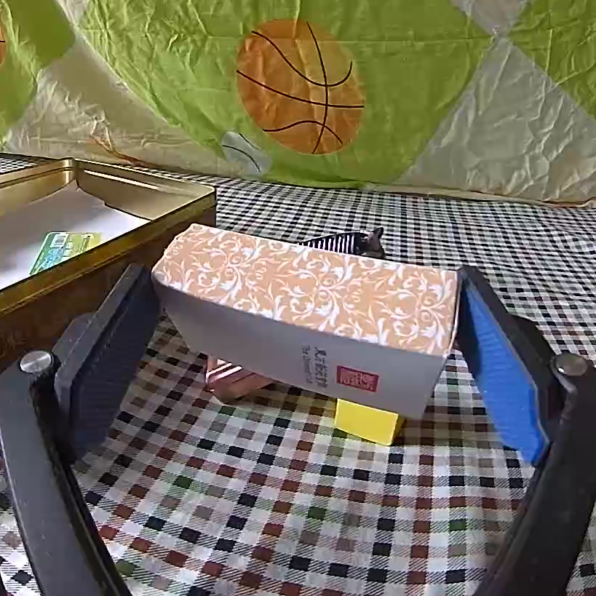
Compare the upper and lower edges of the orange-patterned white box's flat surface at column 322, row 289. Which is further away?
Upper.
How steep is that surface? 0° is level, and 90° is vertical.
26°.
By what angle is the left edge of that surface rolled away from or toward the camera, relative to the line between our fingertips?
Away by 4°.
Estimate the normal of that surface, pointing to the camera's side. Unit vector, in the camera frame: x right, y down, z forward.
(-0.07, -0.56, -0.83)
